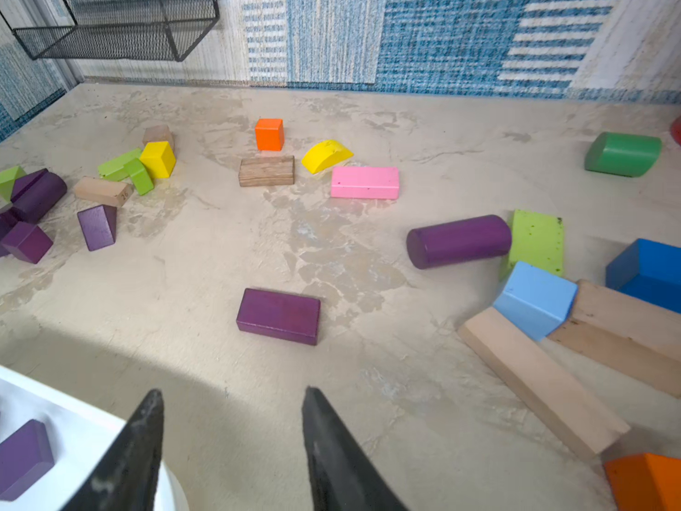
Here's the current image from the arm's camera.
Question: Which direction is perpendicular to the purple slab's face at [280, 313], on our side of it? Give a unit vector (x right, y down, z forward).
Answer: x=0.07, y=-0.59, z=-0.80

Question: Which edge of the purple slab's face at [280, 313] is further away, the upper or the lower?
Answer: the upper edge

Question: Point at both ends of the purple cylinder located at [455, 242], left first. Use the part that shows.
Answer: [408, 252] and [511, 231]

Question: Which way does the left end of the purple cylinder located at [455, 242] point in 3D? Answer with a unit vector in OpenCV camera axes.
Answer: x=-0.96, y=0.20, z=-0.21

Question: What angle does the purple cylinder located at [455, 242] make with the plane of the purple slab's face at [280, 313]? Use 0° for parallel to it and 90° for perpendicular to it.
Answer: 1°

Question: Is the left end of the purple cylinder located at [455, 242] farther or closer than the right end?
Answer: closer

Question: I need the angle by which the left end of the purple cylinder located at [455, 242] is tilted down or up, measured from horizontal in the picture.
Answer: down by 11°

